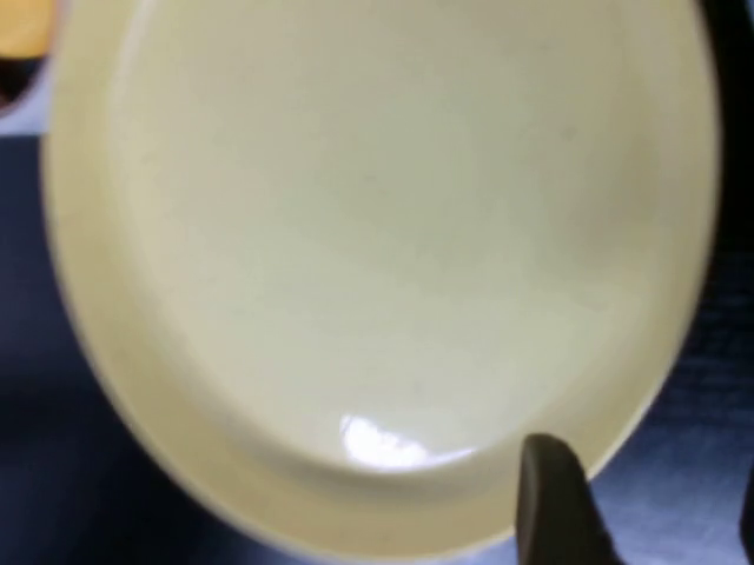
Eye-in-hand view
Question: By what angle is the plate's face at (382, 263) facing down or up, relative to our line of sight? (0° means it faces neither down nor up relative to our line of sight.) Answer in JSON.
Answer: {"direction": "down", "degrees": 6}

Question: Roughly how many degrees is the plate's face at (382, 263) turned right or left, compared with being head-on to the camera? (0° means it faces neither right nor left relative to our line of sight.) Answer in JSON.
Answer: {"direction": "left", "degrees": 28}

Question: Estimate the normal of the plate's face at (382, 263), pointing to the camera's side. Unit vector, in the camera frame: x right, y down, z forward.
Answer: x=-0.48, y=0.12, z=-0.87

